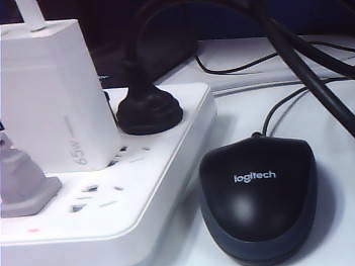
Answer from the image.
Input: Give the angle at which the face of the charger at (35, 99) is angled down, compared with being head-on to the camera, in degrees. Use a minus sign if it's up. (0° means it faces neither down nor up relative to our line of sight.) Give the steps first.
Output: Normal (right, down, forward): x=-0.20, y=0.42, z=-0.88
Result: 25
